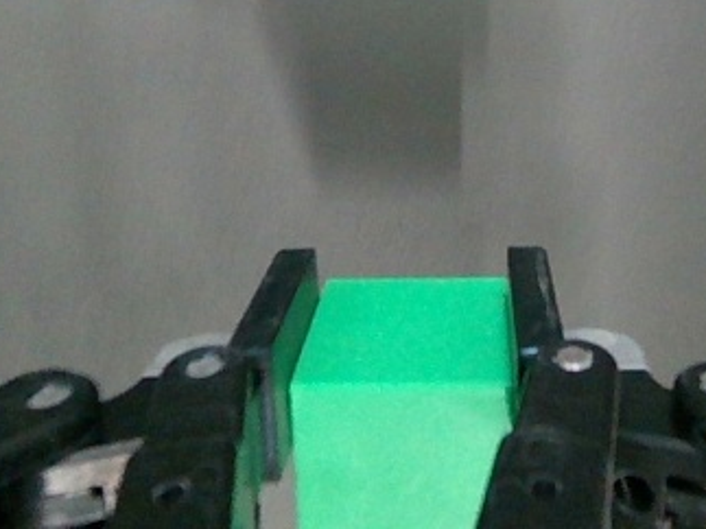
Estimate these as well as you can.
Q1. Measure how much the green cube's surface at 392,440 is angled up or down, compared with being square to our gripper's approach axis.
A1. Down by 4°.

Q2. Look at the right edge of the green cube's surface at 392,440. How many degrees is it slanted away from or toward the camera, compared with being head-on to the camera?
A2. Toward the camera by 7°.

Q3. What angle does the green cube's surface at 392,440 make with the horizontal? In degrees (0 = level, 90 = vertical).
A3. 5°.

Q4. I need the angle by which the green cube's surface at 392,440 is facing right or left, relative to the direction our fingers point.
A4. Left by 2°.

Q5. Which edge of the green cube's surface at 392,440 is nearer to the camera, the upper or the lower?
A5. The upper edge.

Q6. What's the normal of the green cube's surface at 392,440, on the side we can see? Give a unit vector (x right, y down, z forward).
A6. x=-0.15, y=0.43, z=-0.89

